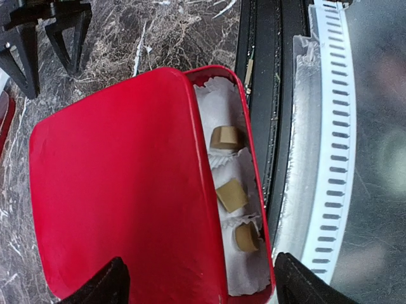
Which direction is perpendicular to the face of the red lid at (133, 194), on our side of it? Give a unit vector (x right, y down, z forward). x=-0.25, y=-0.11, z=-0.96
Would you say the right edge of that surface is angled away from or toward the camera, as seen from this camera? toward the camera
